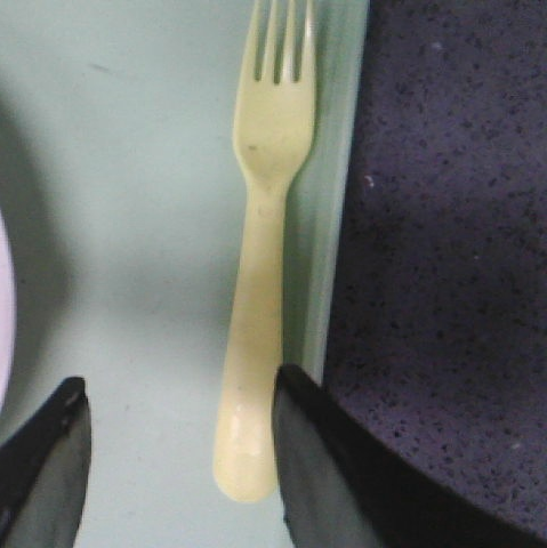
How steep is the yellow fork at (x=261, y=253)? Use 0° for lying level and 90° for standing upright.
1 degree
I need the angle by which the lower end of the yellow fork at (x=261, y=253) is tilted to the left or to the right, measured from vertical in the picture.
5 degrees left
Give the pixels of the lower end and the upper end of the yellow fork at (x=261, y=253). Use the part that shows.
(x=240, y=501) and (x=284, y=0)
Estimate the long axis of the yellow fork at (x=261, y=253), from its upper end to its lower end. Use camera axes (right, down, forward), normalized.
(-0.09, 1.00, 0.02)
